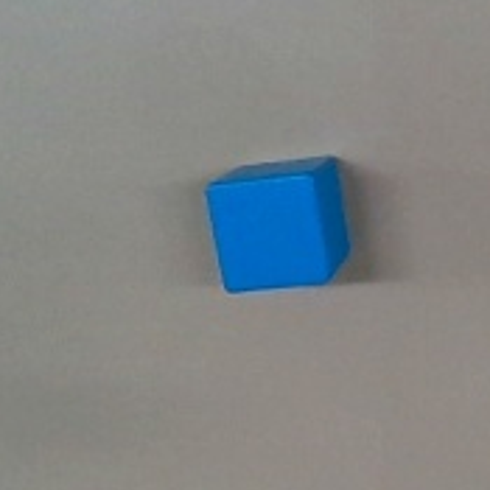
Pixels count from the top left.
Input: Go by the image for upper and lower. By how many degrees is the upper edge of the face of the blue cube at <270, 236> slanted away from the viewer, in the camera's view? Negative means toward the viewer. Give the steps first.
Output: Normal (right, down, forward): [-0.27, 0.23, -0.93]
Result: -13
